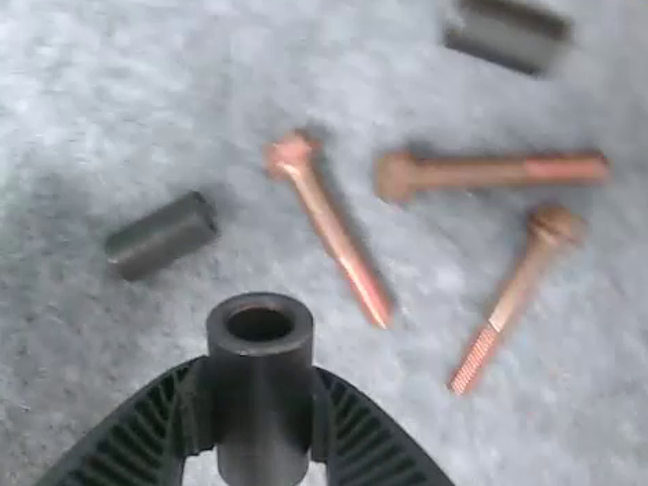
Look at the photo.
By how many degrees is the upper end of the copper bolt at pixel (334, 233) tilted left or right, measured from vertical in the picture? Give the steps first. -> Ends: upper (280, 139); lower (387, 325)
Result: 30 deg left.
